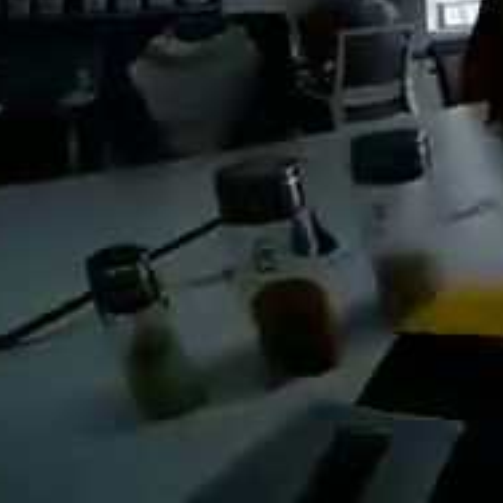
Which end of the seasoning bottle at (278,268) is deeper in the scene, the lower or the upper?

The lower end.

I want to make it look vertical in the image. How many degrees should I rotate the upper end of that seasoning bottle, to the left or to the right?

Turn it 16 deg to the right.

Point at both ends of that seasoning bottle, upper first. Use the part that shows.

(254,159) and (314,374)

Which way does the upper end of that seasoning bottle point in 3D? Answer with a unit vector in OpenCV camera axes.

[-0.21, -0.93, -0.30]

